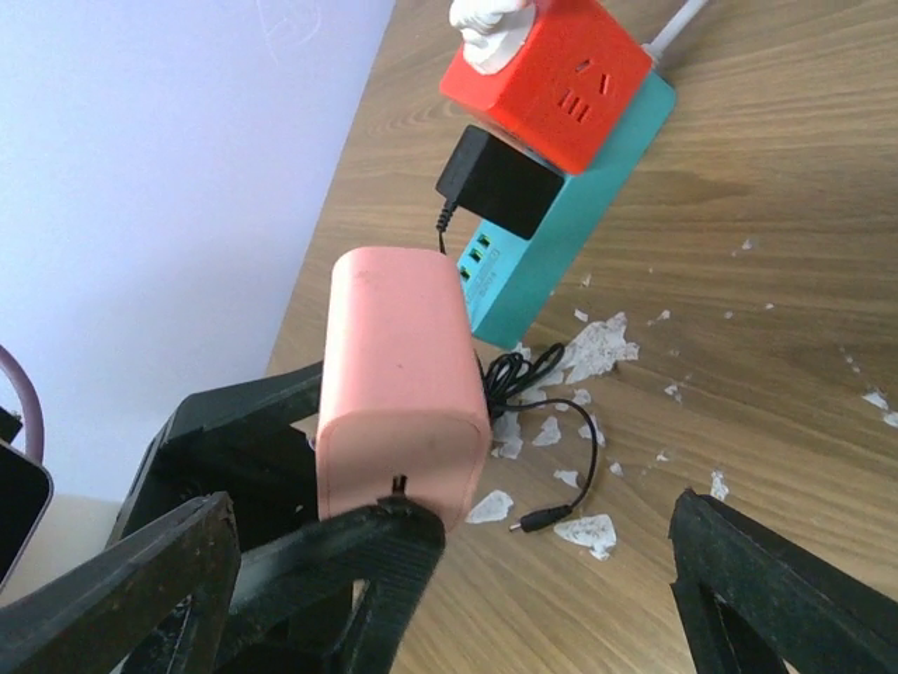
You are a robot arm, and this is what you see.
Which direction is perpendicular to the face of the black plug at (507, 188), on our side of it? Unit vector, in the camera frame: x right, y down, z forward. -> (0.37, 0.48, -0.80)
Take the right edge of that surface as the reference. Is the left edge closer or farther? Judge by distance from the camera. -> closer
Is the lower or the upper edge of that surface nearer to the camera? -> upper
